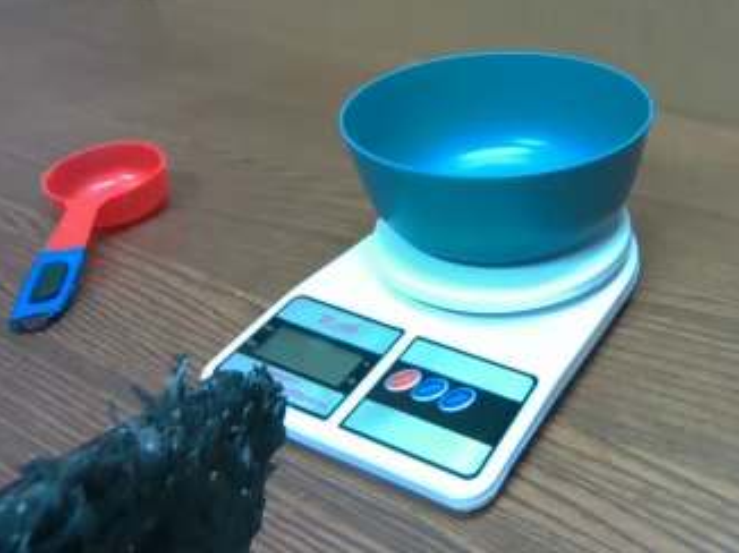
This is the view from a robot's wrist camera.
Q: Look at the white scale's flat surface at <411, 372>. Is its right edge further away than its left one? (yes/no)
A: no
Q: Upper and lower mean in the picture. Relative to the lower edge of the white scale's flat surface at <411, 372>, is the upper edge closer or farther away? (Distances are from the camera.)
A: farther away
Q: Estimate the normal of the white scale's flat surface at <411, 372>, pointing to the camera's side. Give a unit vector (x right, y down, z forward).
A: (-0.19, -0.76, -0.63)
